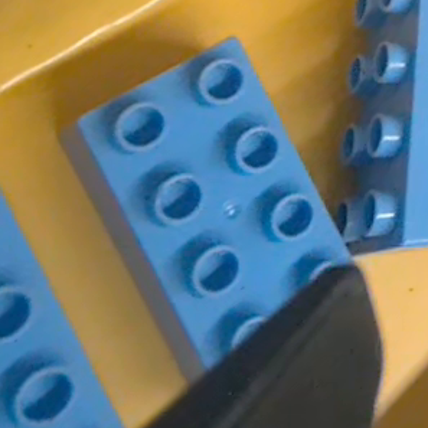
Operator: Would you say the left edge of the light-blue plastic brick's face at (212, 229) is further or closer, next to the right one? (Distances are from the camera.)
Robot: Closer.
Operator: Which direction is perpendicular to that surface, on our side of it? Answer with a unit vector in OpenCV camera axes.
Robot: x=0.24, y=-0.06, z=-0.97
